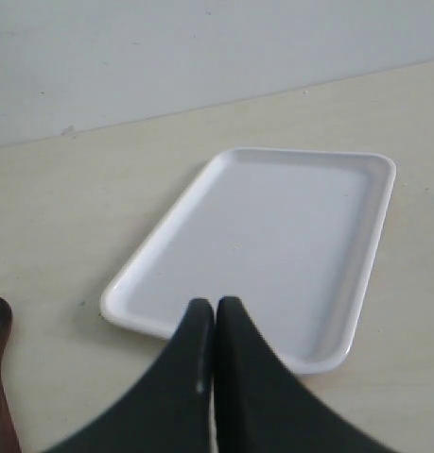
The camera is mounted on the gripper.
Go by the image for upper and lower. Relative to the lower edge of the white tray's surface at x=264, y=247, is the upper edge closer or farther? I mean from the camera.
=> Farther.
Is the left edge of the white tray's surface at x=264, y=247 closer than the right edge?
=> No.
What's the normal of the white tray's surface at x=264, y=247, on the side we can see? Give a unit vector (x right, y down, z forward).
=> [-0.19, -0.77, -0.61]
